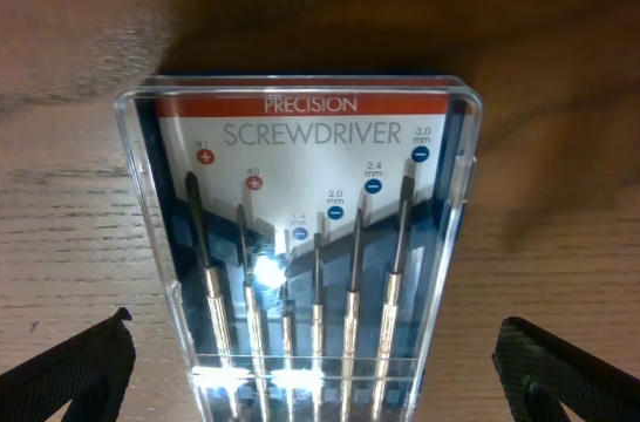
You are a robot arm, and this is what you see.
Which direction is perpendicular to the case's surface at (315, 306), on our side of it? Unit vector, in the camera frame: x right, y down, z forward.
x=0.02, y=0.47, z=-0.88
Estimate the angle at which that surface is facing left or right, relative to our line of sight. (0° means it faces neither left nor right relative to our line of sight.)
0 deg
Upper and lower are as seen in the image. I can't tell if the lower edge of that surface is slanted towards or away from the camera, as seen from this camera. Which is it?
away
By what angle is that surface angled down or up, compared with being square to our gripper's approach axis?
down by 3 deg
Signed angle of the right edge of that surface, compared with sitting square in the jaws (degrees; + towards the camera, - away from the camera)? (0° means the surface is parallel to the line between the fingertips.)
0
